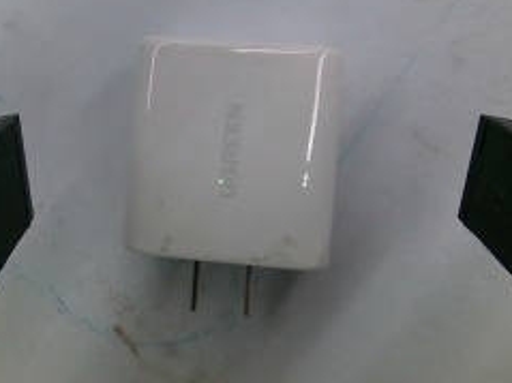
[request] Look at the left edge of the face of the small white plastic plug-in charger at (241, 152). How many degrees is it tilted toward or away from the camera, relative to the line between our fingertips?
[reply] Away by 4 degrees
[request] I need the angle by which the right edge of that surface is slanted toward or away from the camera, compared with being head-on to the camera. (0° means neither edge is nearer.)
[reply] 0 degrees
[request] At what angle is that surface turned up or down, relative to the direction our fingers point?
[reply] Up by 21 degrees
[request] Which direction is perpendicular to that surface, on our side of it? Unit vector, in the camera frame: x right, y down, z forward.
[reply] x=0.04, y=0.09, z=-1.00
